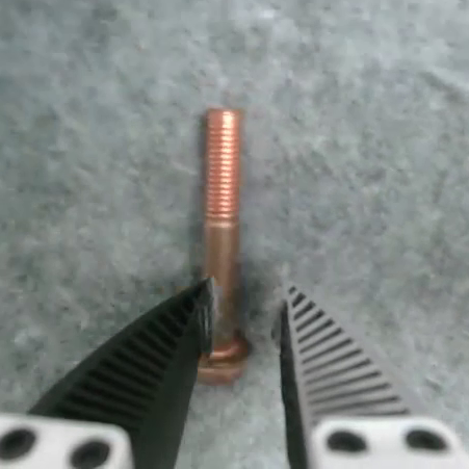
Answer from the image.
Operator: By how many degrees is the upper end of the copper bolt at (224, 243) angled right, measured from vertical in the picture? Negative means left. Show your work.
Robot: Ends: upper (218, 108); lower (230, 383)
Result: -2
